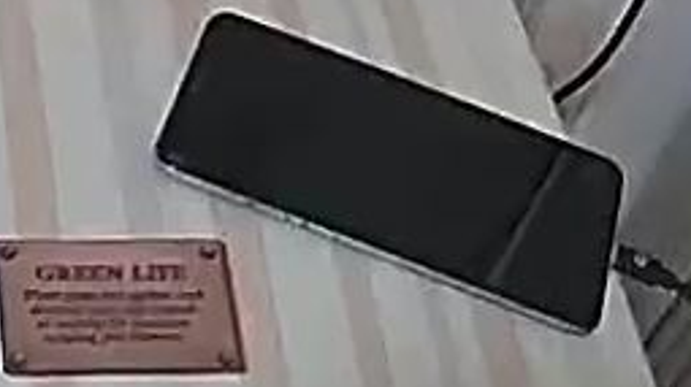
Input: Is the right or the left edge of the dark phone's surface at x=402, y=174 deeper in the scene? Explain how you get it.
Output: Normal (right, down, forward): (0.28, -0.58, -0.76)
Result: the right edge
